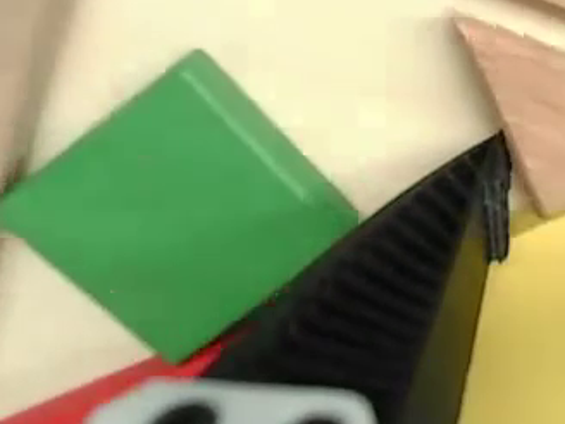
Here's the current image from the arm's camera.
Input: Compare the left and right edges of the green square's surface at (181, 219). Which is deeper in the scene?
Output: left
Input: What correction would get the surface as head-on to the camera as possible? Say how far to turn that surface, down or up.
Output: turn it 29 deg up
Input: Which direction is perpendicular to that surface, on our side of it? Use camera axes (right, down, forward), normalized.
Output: [-0.21, 0.46, -0.86]
